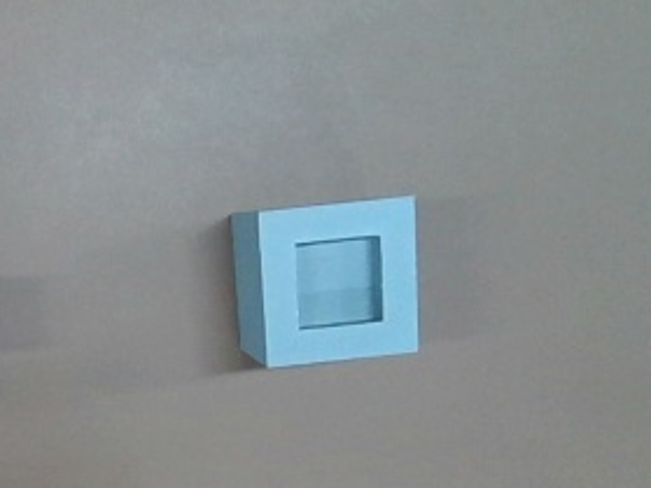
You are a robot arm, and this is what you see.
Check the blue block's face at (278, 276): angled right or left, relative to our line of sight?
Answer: right
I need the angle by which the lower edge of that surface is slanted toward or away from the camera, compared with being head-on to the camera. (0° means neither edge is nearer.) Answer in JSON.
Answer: {"direction": "away", "degrees": 4}
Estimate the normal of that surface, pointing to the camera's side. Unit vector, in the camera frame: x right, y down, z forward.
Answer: x=0.30, y=0.03, z=-0.95
